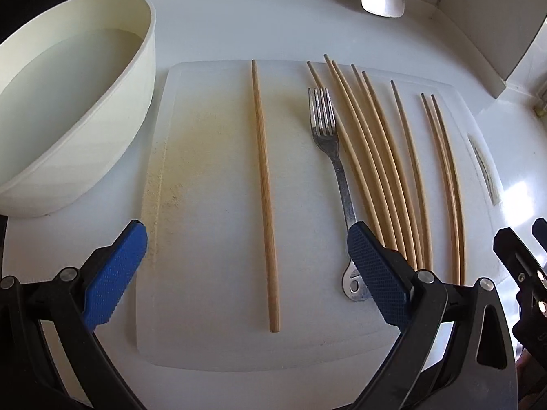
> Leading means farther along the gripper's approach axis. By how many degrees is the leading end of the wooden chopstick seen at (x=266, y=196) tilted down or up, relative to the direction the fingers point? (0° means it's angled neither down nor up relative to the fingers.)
Up by 45 degrees
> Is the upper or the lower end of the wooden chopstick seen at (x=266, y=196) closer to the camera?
The lower end
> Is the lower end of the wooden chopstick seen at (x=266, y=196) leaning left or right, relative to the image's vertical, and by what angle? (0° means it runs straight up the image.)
Right by 5 degrees
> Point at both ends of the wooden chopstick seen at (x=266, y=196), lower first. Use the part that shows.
(x=275, y=332) and (x=254, y=59)
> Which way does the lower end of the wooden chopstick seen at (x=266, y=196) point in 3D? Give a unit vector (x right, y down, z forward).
x=0.09, y=0.95, z=-0.30
